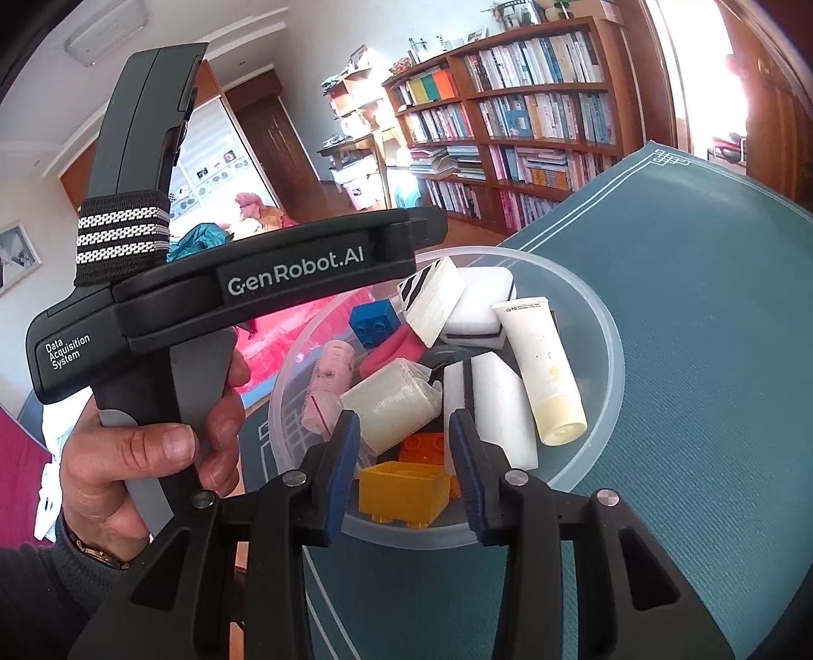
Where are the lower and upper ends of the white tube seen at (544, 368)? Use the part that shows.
(562, 445) and (521, 293)
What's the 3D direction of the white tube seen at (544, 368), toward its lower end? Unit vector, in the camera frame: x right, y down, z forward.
x=-0.10, y=0.64, z=-0.77
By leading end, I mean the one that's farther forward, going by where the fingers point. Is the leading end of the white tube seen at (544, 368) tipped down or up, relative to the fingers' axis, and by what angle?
up by 27 degrees
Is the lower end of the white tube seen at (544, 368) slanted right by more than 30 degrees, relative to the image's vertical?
no
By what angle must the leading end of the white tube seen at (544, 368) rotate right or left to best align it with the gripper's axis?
turn it left by 8 degrees
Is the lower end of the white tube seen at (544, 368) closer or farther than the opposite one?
closer
